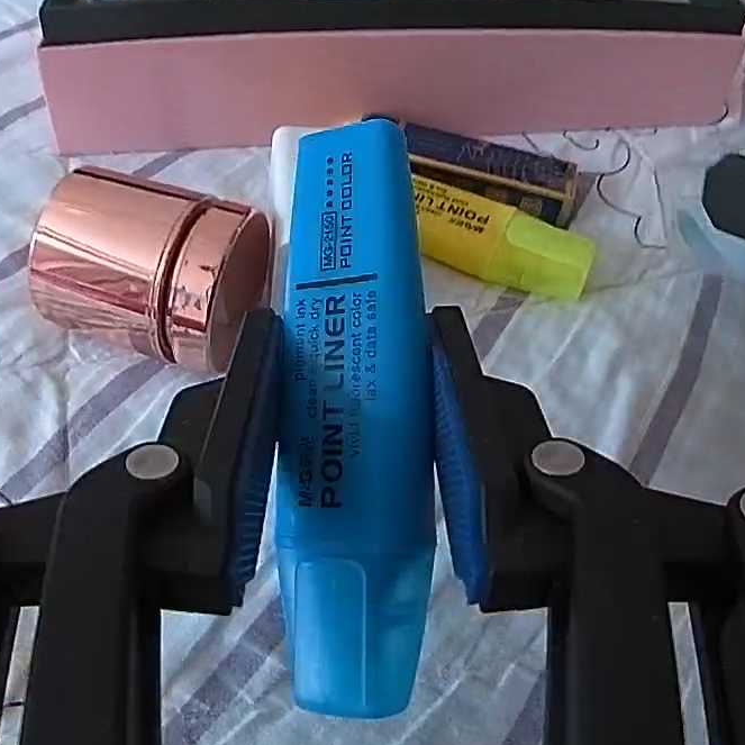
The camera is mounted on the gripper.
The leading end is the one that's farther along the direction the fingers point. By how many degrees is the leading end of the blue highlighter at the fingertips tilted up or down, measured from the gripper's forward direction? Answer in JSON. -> {"direction": "up", "degrees": 43}
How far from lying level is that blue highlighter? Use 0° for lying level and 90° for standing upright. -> 19°
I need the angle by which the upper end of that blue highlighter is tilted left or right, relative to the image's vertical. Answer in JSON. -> {"direction": "left", "degrees": 1}
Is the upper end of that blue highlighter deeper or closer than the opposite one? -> deeper
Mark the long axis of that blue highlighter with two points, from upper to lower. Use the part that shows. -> 345,119 and 359,720
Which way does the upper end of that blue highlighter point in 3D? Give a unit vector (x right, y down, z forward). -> [-0.03, -0.97, 0.24]
